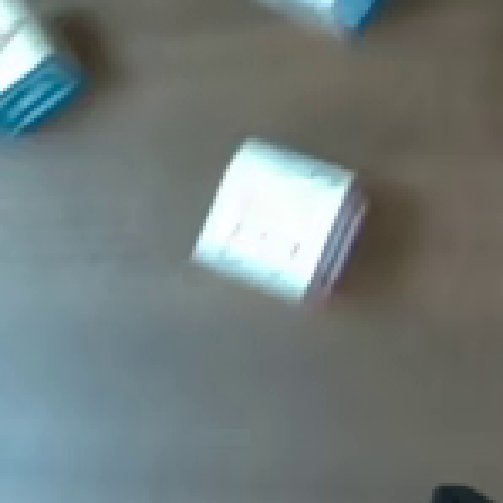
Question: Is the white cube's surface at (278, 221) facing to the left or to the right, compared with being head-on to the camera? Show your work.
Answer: Normal (right, down, forward): (-0.23, -0.10, -0.97)
Result: left

